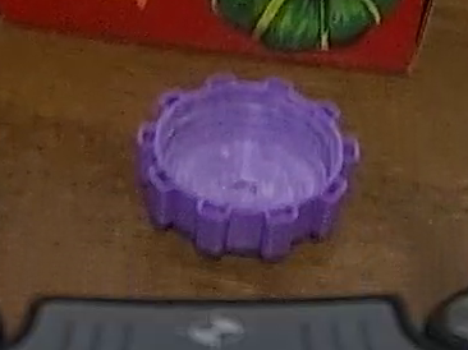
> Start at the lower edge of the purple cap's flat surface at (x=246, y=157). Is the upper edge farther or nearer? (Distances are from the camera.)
Farther.
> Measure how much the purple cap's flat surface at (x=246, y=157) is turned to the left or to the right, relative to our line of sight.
To the right by 7 deg.
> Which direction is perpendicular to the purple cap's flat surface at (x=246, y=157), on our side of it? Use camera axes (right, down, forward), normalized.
[0.08, -0.67, -0.74]
